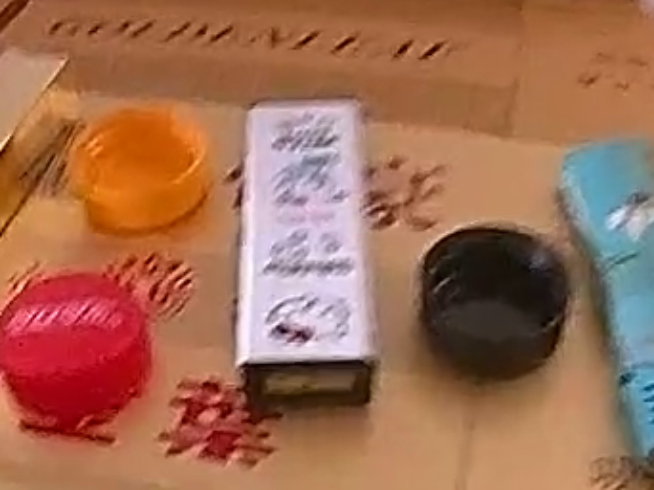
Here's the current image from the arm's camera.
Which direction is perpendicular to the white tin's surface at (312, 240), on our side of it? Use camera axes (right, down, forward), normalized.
[-0.05, -0.72, -0.69]

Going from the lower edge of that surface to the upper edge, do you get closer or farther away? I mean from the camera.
Farther away.

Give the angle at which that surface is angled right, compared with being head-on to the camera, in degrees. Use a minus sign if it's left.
-5

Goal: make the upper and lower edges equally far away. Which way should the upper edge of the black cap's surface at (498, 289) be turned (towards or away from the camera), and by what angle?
Turn it towards the camera by 34 degrees.

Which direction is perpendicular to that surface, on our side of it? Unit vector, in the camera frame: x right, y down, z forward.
[-0.09, -0.59, -0.80]

